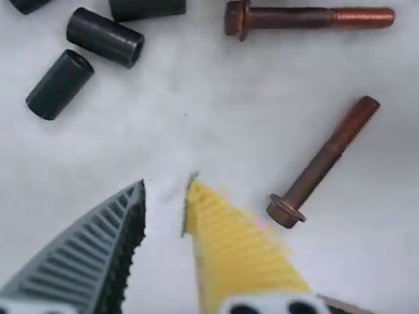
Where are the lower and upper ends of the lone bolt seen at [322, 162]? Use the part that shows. [276, 222] and [372, 98]
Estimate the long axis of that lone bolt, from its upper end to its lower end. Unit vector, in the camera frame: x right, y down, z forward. x=-0.57, y=0.81, z=0.15
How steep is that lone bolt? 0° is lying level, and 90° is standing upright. 3°.
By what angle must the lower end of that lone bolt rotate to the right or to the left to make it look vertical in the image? Turn it 38° right.
